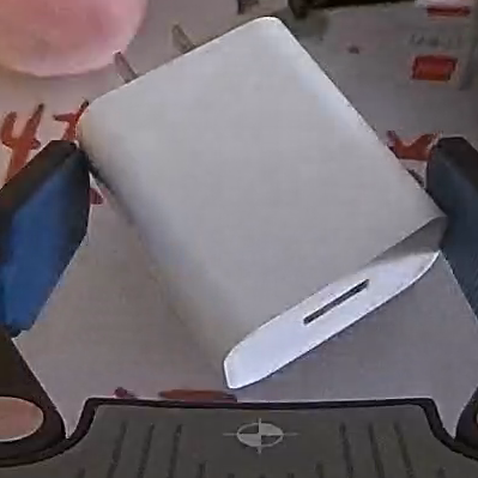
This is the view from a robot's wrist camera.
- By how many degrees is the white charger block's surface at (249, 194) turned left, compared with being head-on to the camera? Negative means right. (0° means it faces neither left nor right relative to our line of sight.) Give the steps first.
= Normal (right, down, forward): x=-0.04, y=-0.41, z=-0.91
Result: 2
